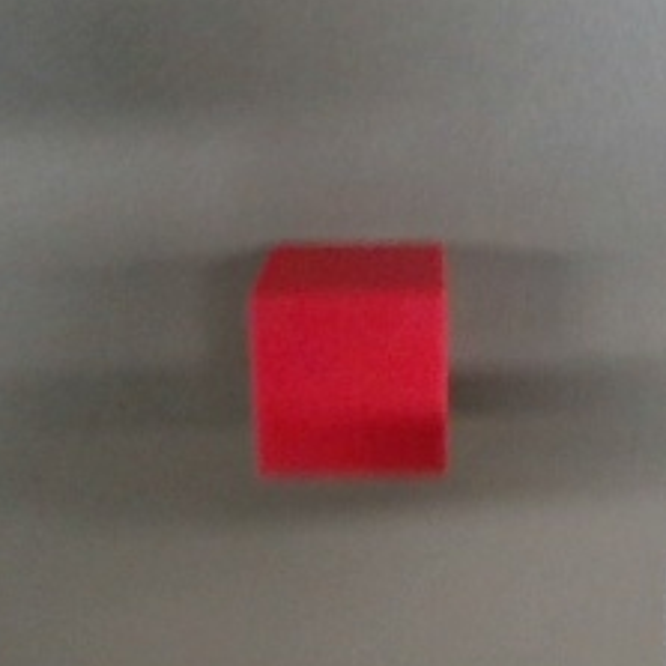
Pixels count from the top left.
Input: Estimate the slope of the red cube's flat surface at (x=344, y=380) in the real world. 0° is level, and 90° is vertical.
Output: 5 degrees
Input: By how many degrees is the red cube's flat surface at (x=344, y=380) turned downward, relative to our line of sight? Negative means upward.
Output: 17
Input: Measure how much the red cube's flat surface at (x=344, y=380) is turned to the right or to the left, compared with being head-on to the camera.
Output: left by 4 degrees
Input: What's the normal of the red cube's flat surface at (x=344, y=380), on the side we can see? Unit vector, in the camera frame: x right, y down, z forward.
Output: [-0.08, 0.25, -0.97]
